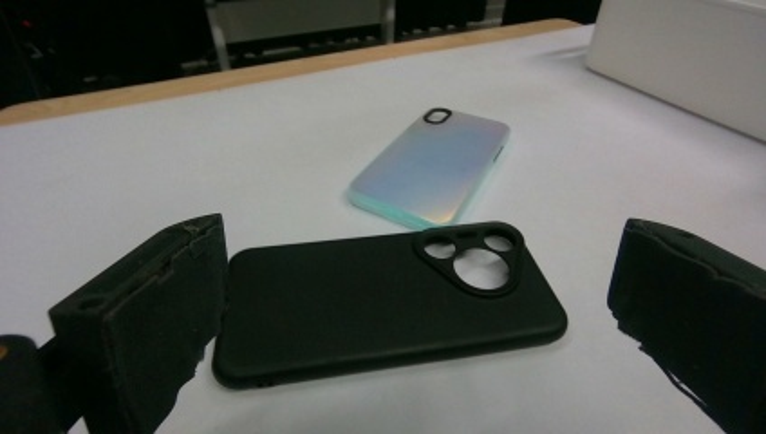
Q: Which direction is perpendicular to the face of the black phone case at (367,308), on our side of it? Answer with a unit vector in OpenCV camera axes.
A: (0.03, -0.74, -0.68)
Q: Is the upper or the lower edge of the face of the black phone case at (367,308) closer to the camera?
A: Lower
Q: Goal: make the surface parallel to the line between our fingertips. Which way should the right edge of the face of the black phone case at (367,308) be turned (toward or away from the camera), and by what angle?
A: Turn it 2° toward the camera
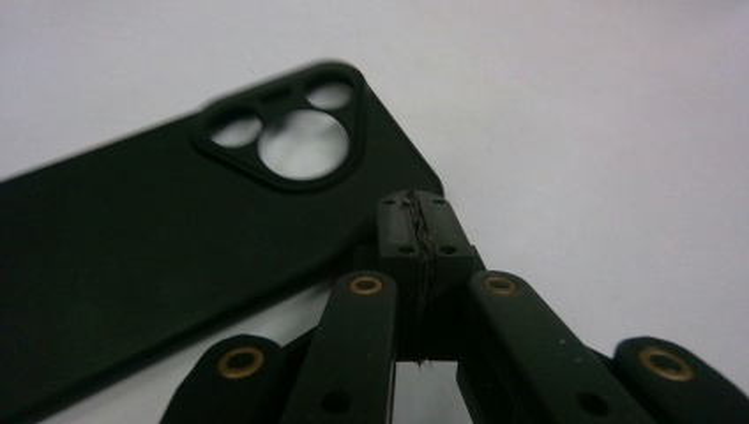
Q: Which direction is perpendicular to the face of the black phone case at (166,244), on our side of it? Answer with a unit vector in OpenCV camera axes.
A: (0.01, -0.48, -0.88)
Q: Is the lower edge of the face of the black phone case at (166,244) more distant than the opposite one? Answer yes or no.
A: No
